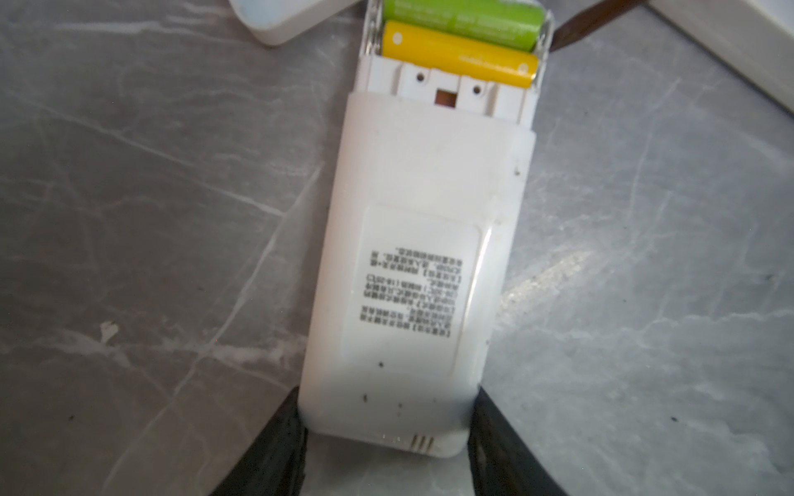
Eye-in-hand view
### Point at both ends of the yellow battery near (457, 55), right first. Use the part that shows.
(535, 73) and (382, 38)

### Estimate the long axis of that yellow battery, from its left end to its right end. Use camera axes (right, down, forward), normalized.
(0.98, 0.21, 0.04)

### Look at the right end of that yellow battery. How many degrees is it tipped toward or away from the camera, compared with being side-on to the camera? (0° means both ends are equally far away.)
away by 6 degrees

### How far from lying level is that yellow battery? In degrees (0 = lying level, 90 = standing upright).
2 degrees

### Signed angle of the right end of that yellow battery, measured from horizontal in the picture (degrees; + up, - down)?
-13

